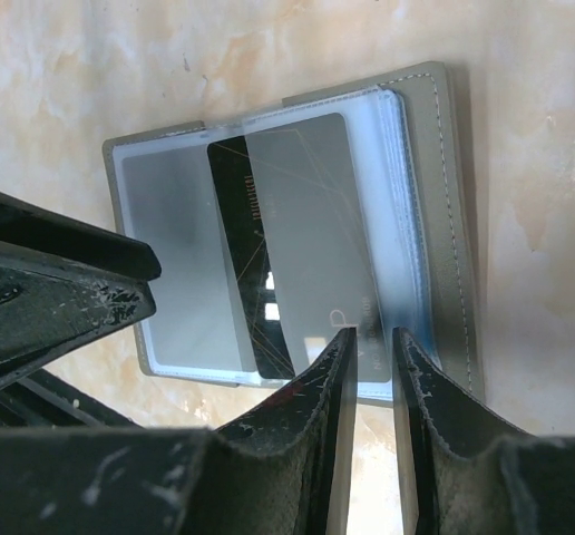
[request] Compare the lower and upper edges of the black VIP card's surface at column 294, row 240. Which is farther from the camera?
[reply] Lower
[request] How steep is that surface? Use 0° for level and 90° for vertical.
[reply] 4 degrees
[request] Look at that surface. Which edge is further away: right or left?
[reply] Left
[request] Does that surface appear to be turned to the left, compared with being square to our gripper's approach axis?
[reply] Yes
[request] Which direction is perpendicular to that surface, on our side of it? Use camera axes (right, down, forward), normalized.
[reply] (-0.62, 0.22, -0.75)
